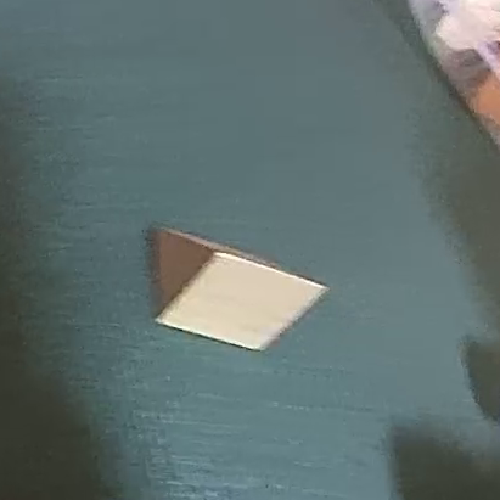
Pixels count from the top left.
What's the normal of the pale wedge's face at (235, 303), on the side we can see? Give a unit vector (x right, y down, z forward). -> x=0.14, y=0.77, z=-0.62
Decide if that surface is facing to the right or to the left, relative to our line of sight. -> Right.
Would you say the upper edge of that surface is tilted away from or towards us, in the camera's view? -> Towards.
